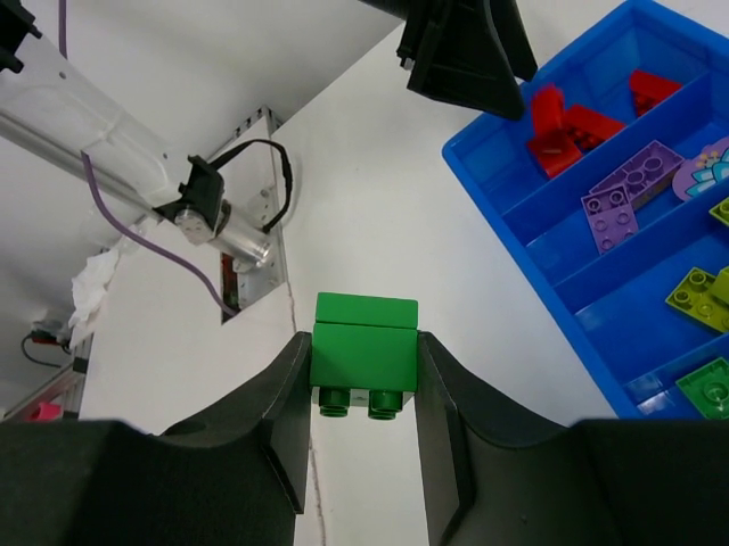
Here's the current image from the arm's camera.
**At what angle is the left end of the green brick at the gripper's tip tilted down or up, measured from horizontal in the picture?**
6 degrees up

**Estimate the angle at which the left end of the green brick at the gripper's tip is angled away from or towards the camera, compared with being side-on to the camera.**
3 degrees towards

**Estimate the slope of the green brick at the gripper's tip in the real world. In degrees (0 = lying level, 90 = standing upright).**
40 degrees

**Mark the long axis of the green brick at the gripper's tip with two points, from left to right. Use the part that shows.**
[316, 306] and [418, 316]

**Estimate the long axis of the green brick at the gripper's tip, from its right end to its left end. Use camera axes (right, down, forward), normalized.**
x=-0.99, y=-0.10, z=-0.03

